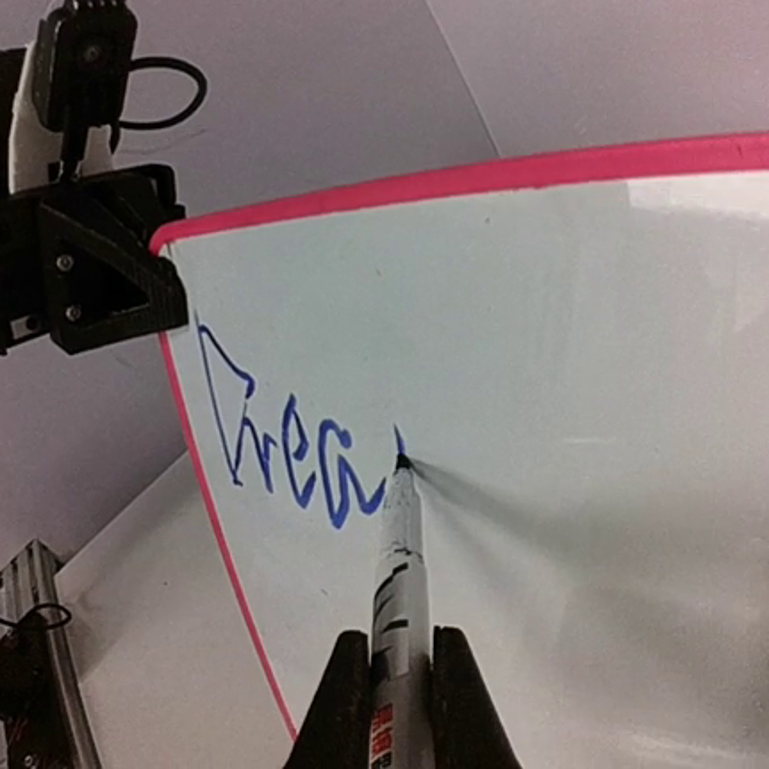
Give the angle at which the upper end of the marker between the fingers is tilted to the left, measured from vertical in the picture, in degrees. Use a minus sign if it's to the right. 0
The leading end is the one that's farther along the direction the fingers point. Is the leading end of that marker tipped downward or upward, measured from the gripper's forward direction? Down.
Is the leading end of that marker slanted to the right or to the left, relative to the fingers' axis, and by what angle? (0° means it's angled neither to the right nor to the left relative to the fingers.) 0°.
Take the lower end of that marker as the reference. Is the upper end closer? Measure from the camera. Nope.
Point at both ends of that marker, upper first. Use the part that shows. 401,454 and 399,768
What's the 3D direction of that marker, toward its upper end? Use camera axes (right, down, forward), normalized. x=0.03, y=-0.37, z=0.93
